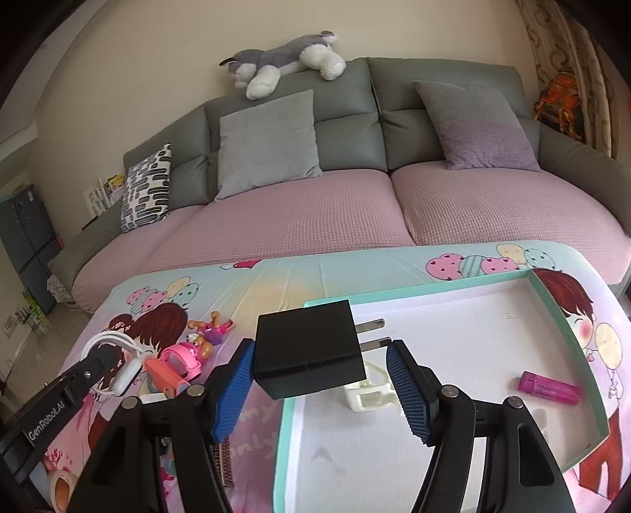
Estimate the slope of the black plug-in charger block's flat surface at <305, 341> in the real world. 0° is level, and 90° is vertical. 6 deg
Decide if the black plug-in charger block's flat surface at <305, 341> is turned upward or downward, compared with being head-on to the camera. Upward
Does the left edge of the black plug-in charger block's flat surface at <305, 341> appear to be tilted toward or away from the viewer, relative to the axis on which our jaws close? Away from the viewer
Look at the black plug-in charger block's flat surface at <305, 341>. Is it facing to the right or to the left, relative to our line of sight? To the left
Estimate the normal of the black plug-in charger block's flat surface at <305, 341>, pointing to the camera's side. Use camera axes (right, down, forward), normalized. (-0.17, -0.77, -0.61)
